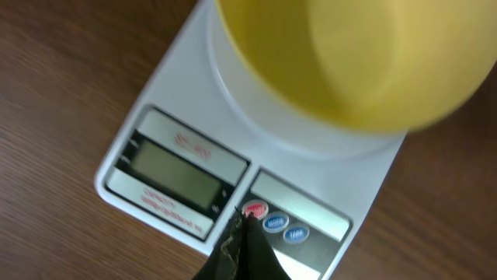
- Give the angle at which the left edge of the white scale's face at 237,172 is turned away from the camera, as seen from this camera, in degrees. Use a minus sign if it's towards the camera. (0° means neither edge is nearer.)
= -1
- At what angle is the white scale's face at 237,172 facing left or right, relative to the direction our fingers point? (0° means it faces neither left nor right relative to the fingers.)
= Right by 4°
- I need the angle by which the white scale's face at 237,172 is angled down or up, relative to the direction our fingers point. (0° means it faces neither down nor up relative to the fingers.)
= Up by 24°
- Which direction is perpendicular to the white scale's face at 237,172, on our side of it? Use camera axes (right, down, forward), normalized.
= x=0.07, y=0.04, z=-1.00
